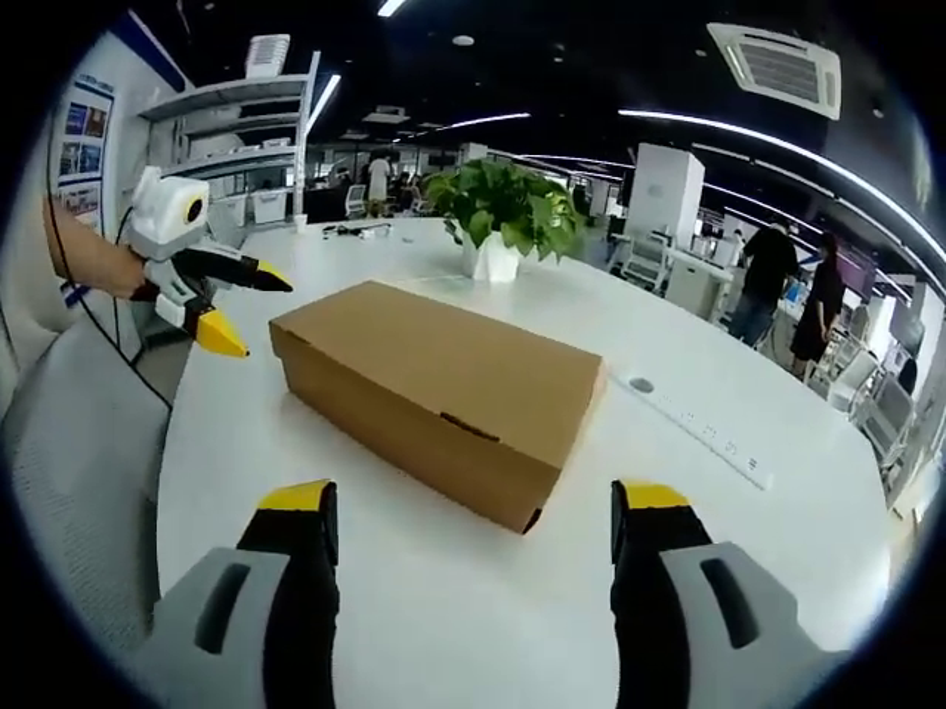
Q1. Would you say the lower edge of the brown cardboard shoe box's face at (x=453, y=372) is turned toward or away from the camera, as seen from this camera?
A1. toward

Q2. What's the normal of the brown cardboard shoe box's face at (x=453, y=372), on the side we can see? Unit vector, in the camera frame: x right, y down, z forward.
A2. x=0.10, y=-0.85, z=-0.51

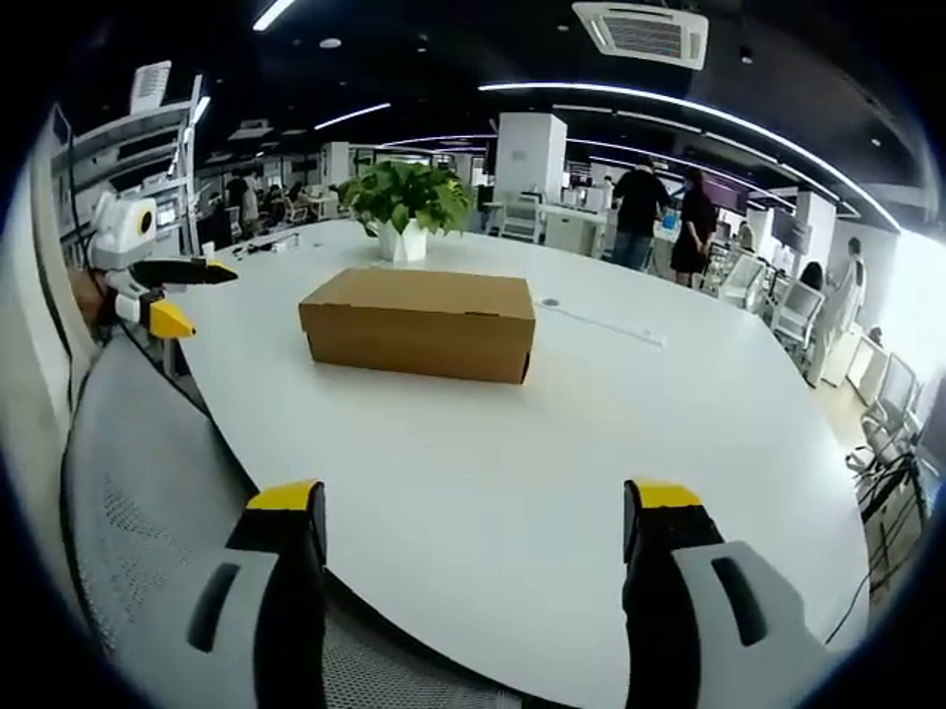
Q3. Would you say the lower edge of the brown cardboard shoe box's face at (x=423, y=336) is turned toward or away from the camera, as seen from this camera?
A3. away

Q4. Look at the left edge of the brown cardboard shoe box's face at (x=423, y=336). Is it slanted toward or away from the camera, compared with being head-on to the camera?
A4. away

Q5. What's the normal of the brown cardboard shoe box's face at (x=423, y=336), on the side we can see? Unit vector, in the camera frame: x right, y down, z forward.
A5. x=-0.09, y=0.55, z=-0.83

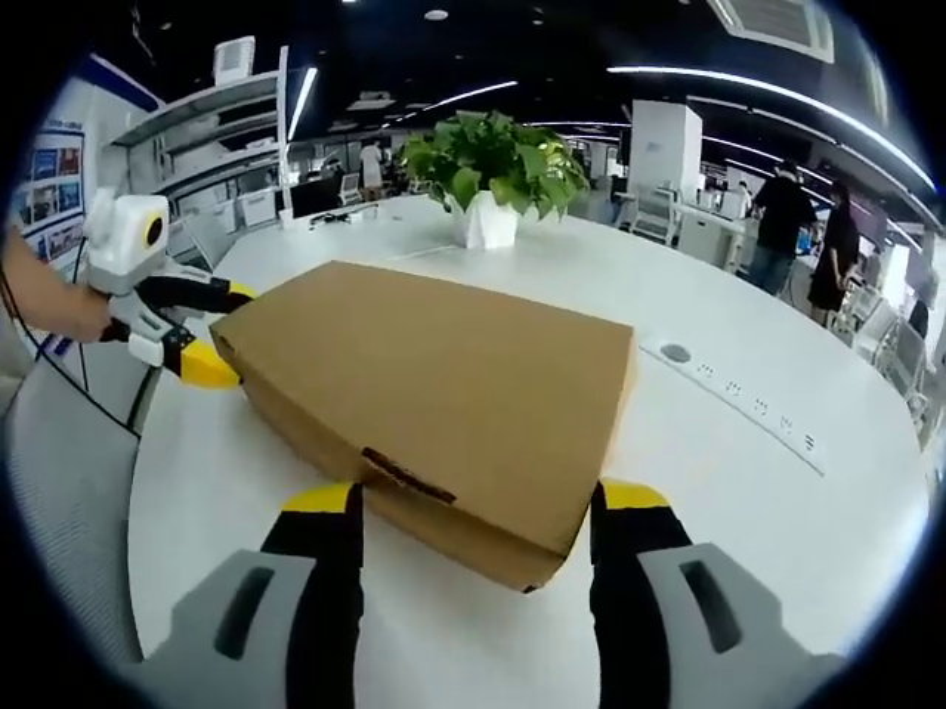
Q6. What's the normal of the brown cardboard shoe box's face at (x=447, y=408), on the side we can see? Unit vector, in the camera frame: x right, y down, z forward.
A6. x=-0.03, y=-0.81, z=-0.59

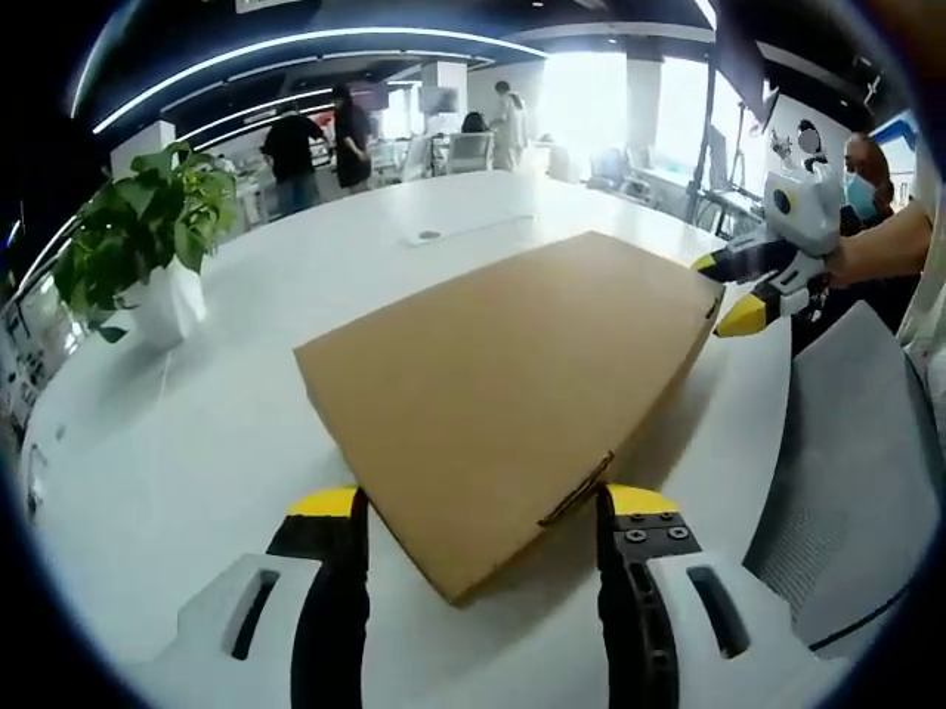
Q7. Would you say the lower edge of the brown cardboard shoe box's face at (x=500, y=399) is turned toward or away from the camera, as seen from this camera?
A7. toward

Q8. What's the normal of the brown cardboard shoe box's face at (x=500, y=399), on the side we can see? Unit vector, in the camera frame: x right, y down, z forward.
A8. x=-0.02, y=-0.74, z=-0.67

